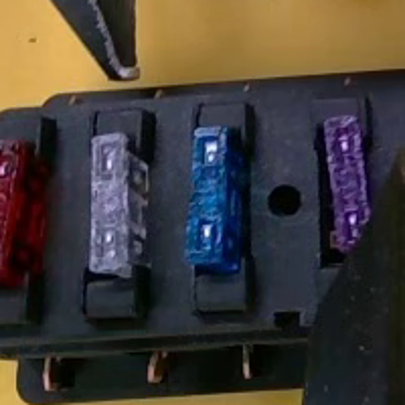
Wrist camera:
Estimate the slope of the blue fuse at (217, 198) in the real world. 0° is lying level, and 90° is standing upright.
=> 7 degrees
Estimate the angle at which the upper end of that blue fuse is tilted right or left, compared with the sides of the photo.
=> 3 degrees right
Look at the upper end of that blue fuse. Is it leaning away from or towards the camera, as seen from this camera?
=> away from the camera
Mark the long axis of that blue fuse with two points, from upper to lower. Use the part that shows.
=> (221, 126) and (214, 272)
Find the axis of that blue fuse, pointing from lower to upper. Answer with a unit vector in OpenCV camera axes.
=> [0.04, -0.95, 0.31]
